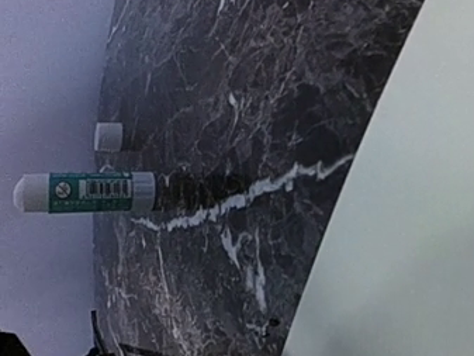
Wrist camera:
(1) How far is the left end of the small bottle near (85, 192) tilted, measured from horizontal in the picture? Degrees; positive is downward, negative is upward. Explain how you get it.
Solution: Ends: left (14, 194); right (155, 192)
Result: 1
